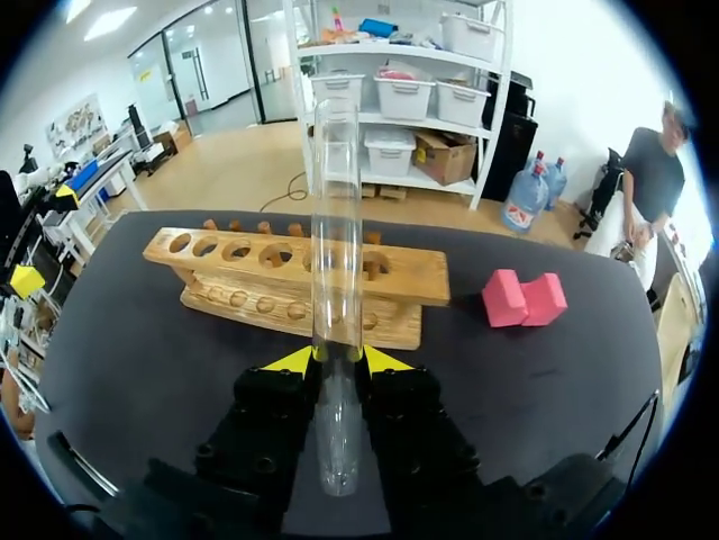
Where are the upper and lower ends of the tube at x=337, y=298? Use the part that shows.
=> x=336, y=98 and x=342, y=495
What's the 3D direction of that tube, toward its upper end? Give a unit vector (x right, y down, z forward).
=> x=-0.03, y=-0.99, z=0.15
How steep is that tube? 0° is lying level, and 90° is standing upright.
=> 27°
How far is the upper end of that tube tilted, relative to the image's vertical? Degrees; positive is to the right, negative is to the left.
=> -1
